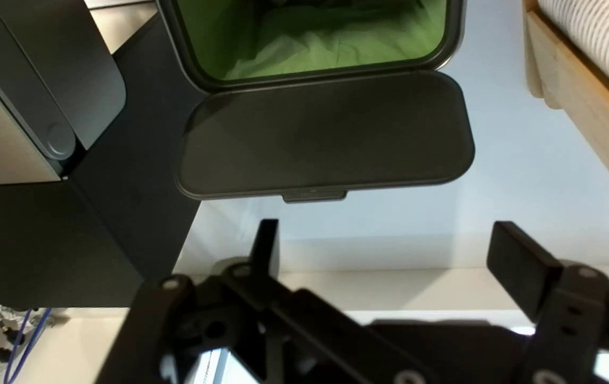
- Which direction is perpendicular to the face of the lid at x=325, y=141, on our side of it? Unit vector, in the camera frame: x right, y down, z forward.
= x=-0.19, y=-0.51, z=-0.84
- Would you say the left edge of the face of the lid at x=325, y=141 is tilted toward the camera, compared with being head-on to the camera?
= nope
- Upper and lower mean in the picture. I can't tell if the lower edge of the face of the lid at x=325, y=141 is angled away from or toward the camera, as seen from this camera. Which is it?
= toward the camera
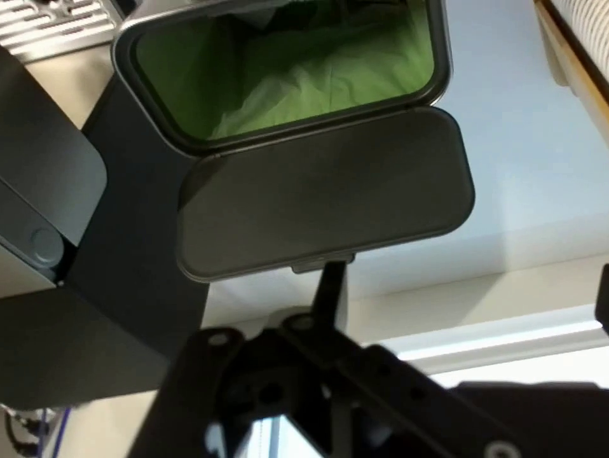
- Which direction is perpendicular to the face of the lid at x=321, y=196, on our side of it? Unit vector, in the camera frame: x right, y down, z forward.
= x=-0.34, y=-0.39, z=-0.85
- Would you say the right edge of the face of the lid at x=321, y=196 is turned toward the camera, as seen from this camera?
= yep
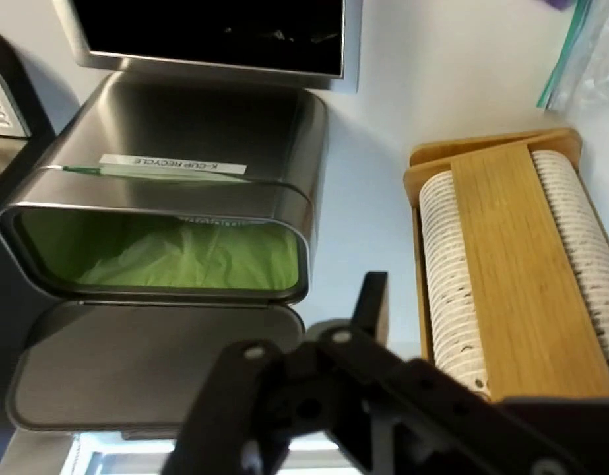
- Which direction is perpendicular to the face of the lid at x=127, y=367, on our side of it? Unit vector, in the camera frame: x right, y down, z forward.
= x=-0.06, y=-0.45, z=-0.89
